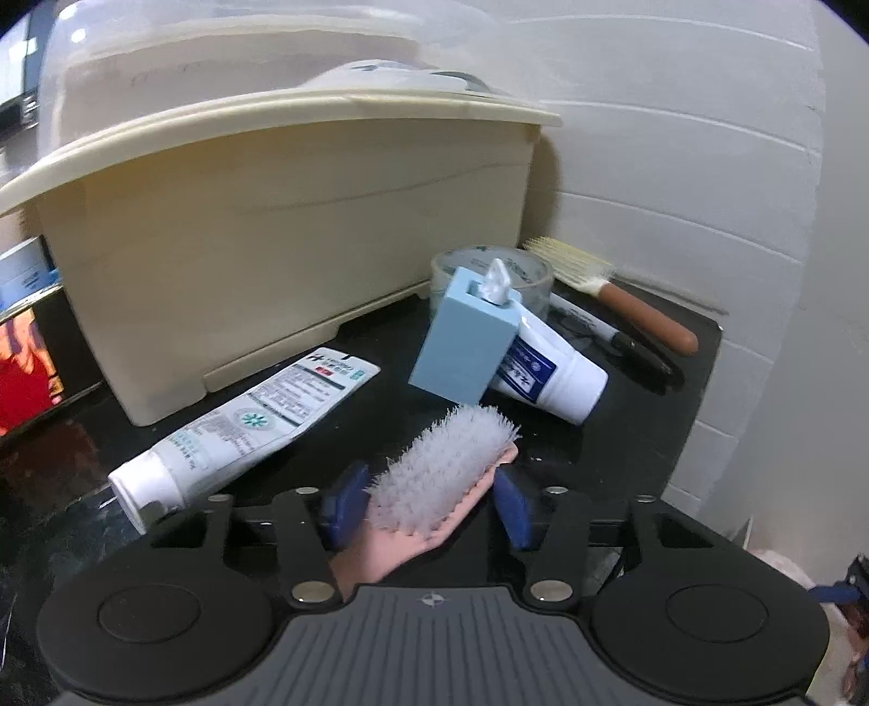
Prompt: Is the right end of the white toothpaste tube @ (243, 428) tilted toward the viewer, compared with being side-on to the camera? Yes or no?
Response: No

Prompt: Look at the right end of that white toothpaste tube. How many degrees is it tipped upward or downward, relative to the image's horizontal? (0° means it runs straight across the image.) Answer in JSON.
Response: {"direction": "up", "degrees": 33}

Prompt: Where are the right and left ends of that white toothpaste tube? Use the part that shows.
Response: (369, 350) and (123, 510)

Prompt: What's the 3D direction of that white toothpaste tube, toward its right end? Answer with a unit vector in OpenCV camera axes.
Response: x=0.40, y=-0.32, z=0.86

